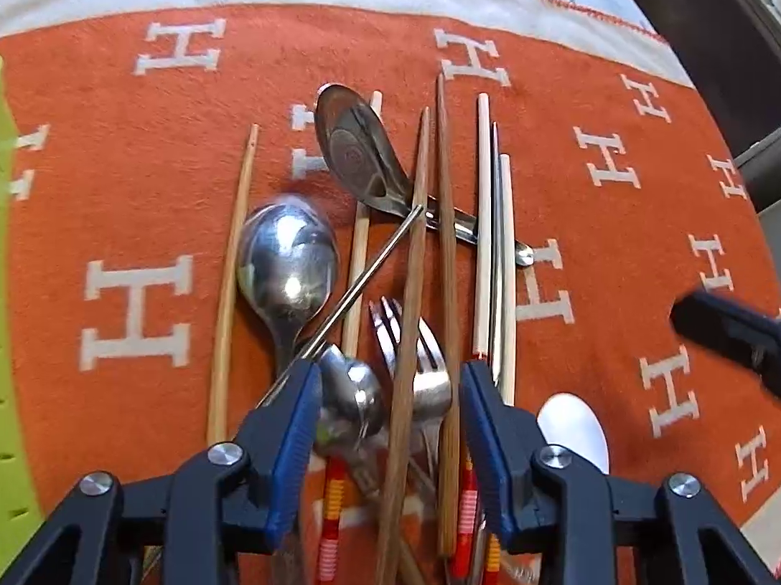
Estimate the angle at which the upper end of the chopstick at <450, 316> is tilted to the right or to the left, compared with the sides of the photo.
1° left
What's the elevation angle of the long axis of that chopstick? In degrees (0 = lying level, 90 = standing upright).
3°
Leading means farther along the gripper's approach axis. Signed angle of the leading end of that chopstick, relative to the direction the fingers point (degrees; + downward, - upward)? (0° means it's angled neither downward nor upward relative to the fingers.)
-49
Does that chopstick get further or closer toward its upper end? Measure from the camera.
further
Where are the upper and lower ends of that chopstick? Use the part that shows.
<438, 73> and <447, 557>
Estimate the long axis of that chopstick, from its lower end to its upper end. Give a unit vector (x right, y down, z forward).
x=0.03, y=-0.92, z=0.38
